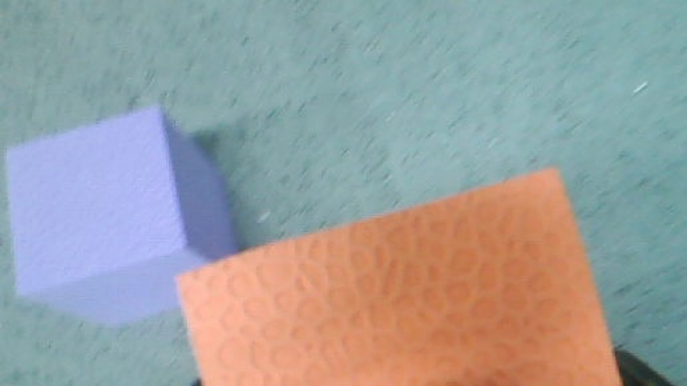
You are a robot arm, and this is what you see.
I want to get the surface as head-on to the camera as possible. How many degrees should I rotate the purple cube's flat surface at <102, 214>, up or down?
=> turn it 24 degrees down
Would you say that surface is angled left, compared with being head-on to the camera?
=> yes
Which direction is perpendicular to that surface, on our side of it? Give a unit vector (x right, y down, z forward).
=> [-0.22, -0.38, -0.90]
